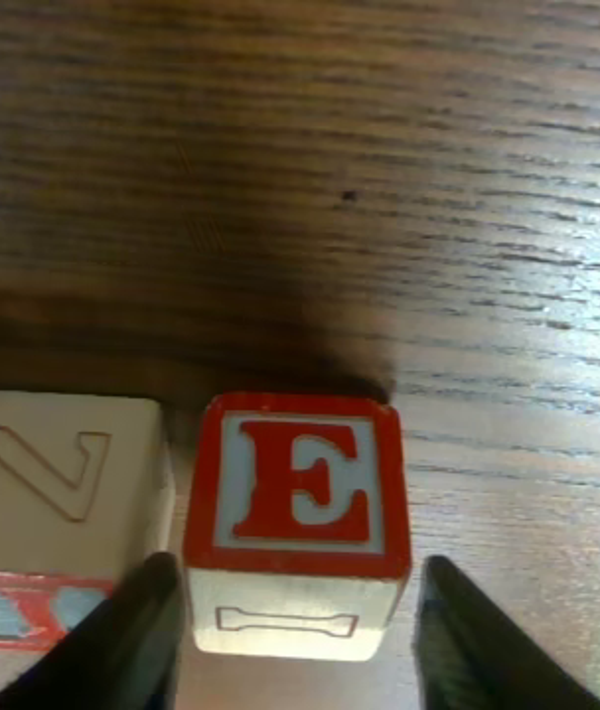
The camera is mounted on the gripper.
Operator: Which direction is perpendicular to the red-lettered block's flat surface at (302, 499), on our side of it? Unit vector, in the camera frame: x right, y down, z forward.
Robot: (0.07, -0.60, -0.80)
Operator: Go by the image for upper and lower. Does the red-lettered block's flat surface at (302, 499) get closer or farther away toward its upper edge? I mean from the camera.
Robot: farther away
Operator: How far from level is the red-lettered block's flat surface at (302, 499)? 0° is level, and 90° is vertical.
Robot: 83°
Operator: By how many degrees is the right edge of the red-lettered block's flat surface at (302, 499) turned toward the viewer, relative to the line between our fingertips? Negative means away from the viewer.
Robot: -4
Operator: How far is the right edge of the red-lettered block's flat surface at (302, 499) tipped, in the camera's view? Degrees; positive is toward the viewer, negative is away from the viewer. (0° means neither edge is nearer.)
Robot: -5
